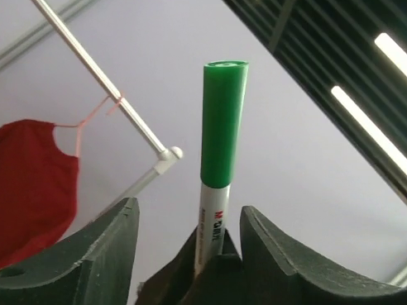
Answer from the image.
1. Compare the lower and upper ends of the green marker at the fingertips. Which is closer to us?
Upper
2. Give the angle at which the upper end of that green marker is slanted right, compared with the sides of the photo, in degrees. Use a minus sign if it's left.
6
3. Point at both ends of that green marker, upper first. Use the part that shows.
(227,60) and (206,276)
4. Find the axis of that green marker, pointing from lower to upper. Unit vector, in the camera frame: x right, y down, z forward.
[0.06, -0.82, -0.57]
